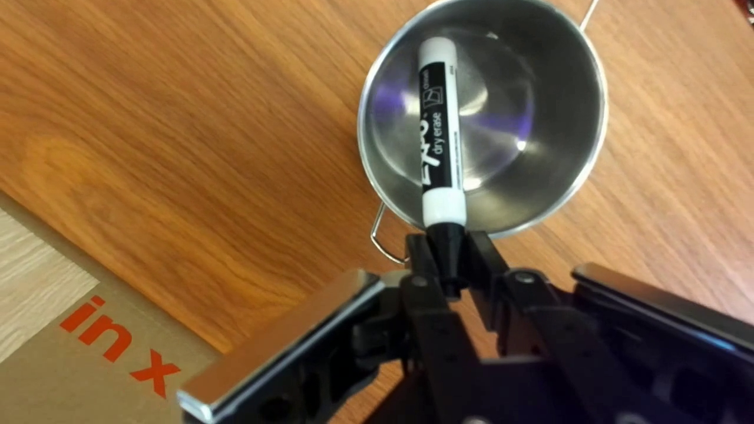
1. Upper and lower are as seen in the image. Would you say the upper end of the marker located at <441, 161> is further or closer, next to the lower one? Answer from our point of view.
Further.
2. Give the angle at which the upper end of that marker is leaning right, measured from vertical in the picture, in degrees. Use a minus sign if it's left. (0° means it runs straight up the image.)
-3
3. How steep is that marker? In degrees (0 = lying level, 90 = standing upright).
34 degrees.
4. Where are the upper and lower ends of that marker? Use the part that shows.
<435, 37> and <447, 278>
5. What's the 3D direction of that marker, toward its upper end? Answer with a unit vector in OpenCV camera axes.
[0.00, -0.96, 0.30]
